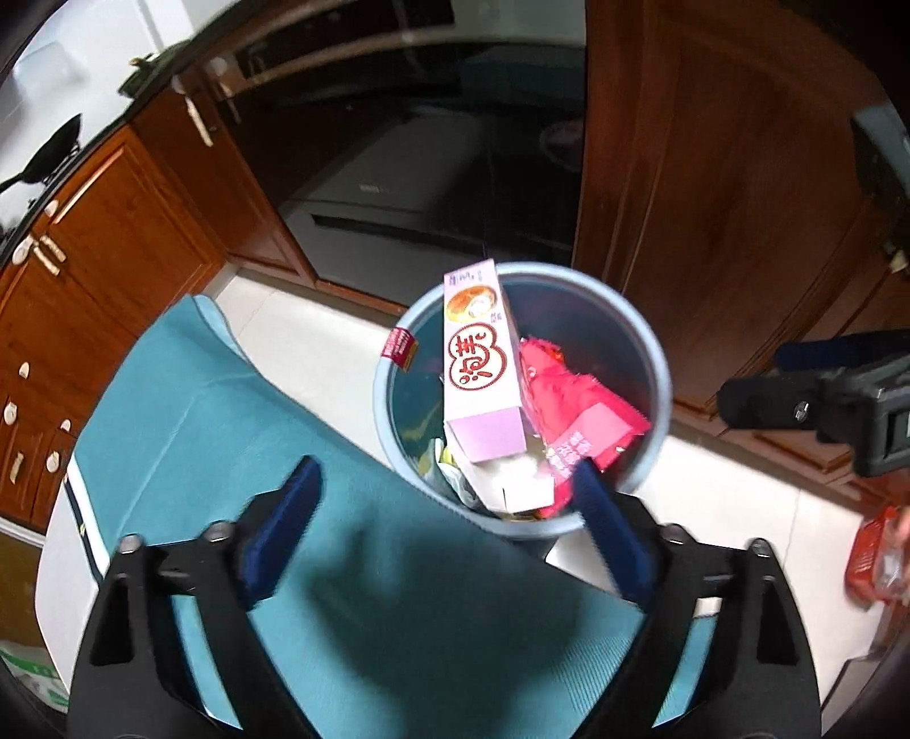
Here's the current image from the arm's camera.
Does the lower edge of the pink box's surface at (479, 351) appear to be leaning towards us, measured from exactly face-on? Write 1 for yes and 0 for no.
1
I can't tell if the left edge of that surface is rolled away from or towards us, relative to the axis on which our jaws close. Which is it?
Away.
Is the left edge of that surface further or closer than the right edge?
Further.
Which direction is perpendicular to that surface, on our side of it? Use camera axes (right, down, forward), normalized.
[-0.31, -0.61, -0.73]
